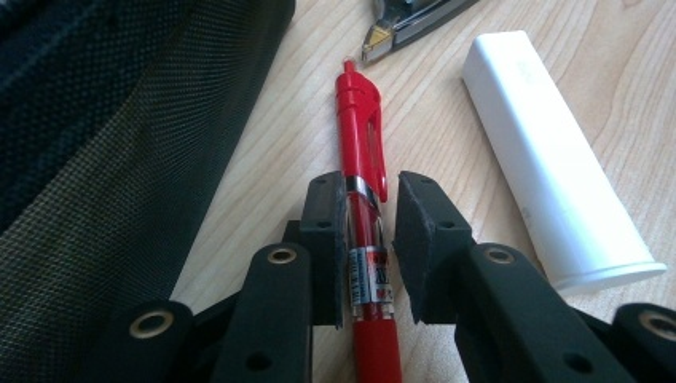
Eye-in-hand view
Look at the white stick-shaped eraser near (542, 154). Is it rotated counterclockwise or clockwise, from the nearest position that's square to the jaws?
counterclockwise
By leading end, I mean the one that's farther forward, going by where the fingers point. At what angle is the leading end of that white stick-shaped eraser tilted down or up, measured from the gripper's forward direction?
47 degrees up
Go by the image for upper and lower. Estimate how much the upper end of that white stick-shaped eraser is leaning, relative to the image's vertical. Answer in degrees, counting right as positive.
-25
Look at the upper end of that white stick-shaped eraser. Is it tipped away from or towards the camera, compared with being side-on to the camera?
away from the camera
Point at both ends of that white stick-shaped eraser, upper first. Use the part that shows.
(485, 32) and (605, 288)
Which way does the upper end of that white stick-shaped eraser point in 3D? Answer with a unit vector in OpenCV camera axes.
[-0.14, -0.89, 0.43]
